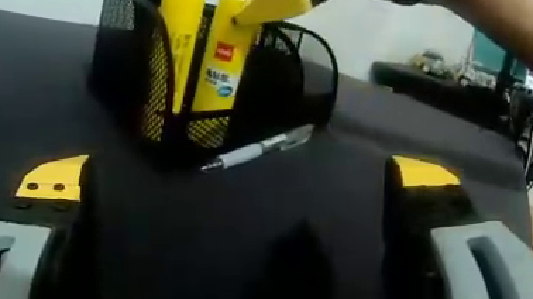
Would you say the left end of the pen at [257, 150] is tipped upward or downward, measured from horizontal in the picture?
Down.
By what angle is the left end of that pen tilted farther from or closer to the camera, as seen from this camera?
Closer by 49°.
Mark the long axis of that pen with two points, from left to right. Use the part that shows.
[200, 168] and [313, 129]
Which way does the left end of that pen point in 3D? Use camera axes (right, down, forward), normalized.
(-0.62, 0.23, -0.75)
